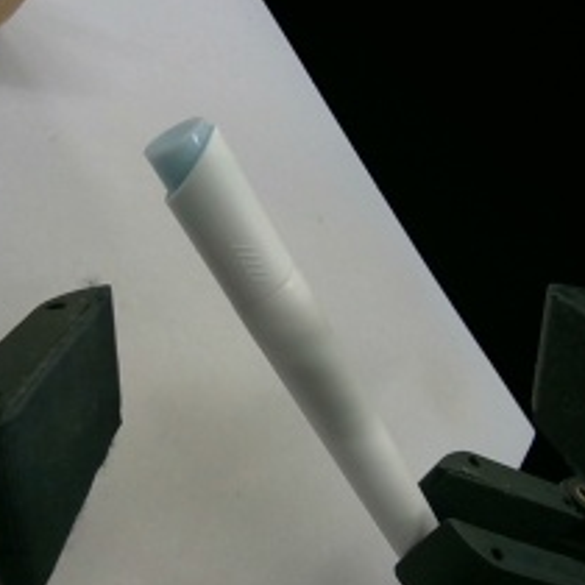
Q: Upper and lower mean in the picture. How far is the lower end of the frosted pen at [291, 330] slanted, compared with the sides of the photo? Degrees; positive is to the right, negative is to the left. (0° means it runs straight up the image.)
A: 30
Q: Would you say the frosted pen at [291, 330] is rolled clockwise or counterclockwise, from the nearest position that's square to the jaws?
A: CCW
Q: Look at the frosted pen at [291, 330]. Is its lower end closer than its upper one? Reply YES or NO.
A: NO
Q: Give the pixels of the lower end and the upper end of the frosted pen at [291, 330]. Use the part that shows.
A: [416, 547] and [173, 126]
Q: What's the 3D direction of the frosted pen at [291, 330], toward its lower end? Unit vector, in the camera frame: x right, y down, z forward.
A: [0.41, 0.75, 0.52]
